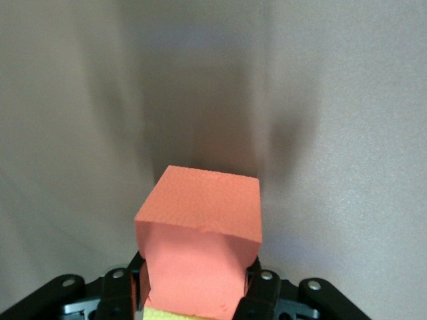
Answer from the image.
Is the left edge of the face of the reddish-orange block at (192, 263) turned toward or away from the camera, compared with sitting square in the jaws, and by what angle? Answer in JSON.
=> {"direction": "away", "degrees": 7}
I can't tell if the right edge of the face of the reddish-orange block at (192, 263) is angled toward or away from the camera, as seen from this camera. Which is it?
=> toward
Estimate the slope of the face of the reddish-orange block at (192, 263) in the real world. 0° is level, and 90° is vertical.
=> 10 degrees
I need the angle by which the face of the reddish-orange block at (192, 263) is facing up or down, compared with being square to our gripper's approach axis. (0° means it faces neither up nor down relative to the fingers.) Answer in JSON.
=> {"direction": "down", "degrees": 20}
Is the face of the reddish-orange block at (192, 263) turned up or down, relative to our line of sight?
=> down
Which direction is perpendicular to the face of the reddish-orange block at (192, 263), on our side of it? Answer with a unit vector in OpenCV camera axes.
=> (-0.12, 0.41, -0.90)
